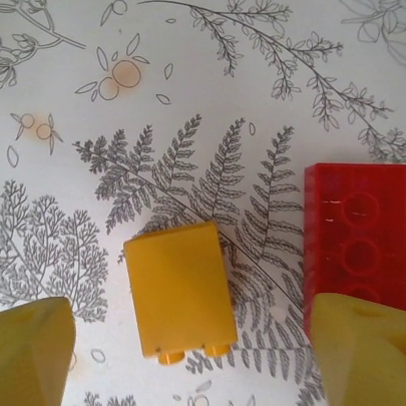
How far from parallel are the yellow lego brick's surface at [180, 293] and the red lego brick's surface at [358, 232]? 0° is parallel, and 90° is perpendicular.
1 deg
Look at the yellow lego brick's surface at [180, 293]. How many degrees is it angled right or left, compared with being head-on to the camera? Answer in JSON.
{"direction": "left", "degrees": 6}
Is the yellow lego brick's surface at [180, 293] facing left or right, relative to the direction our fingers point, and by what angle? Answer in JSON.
{"direction": "left", "degrees": 5}
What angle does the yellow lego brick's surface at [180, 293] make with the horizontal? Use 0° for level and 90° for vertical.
0 deg
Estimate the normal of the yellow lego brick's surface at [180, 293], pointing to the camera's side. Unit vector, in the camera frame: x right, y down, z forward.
x=-0.04, y=0.01, z=-1.00
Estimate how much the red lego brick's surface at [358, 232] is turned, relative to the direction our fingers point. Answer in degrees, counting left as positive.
6
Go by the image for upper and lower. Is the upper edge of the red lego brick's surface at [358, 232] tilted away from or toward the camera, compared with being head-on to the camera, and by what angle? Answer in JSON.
{"direction": "toward", "degrees": 4}
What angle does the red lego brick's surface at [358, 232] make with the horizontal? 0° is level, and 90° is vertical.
1 deg
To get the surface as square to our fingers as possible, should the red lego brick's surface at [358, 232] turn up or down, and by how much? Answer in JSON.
{"turn": "down", "degrees": 30}
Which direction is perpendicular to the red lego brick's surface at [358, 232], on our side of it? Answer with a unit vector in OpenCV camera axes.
x=-0.06, y=0.00, z=-1.00
